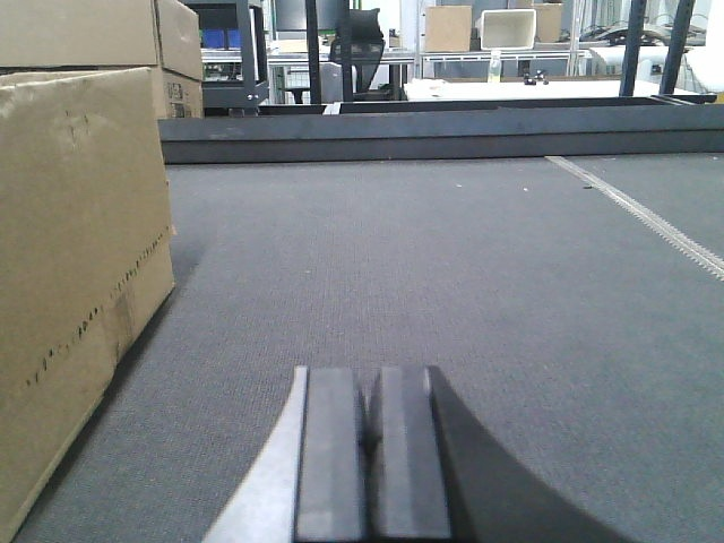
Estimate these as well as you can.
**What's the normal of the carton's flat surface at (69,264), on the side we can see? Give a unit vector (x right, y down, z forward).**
[1.00, 0.00, 0.03]

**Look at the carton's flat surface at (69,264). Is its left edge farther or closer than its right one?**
closer

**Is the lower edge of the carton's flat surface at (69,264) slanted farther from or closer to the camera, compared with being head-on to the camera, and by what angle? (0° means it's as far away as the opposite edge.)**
0°

